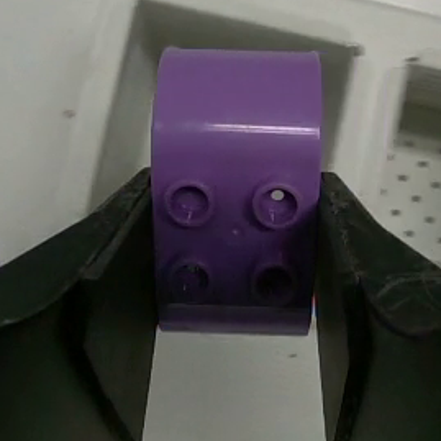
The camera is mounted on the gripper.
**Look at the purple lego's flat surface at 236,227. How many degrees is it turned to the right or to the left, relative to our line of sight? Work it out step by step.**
Normal (right, down, forward): (-0.04, 0.44, -0.90)
Result: Left by 1°

